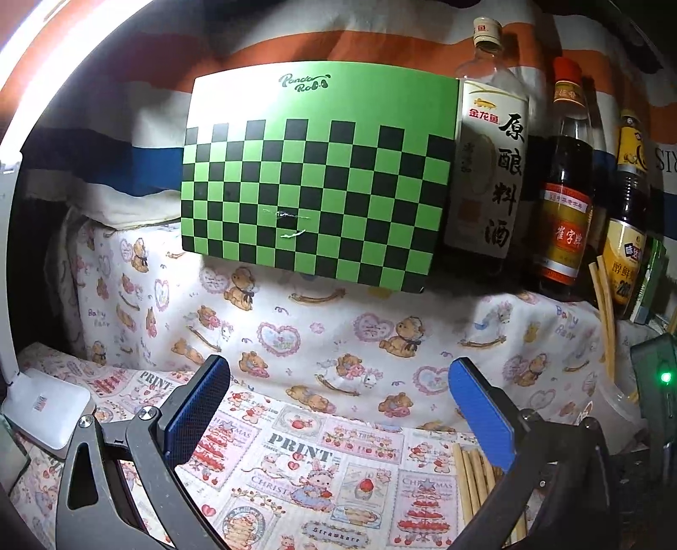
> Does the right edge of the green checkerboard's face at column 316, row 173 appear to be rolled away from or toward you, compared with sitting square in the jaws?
Toward me.
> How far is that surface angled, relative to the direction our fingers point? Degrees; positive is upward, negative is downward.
-7
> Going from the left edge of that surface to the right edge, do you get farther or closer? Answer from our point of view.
Closer.
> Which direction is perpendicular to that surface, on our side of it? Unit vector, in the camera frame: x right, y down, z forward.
(-0.17, 0.34, -0.92)
